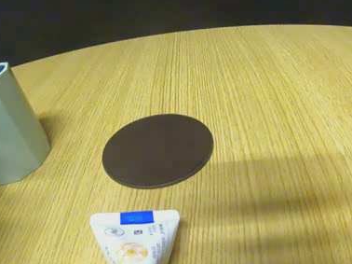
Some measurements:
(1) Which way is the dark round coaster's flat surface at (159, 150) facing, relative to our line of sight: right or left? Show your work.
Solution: Normal (right, down, forward): x=-0.15, y=-0.76, z=-0.63
Result: left
